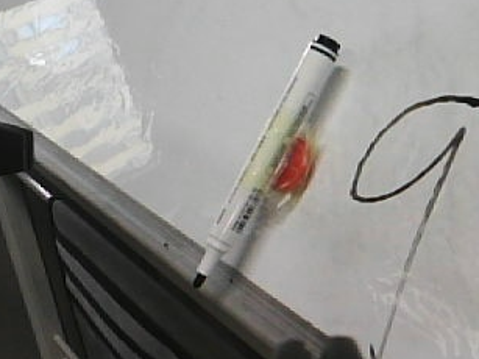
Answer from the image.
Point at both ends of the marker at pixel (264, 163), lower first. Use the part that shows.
(197, 287) and (331, 39)
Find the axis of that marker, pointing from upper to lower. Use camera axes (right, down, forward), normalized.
x=-0.47, y=0.88, z=0.03
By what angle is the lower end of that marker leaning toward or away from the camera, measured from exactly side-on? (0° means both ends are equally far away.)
0 degrees
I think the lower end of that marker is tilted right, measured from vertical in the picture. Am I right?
No
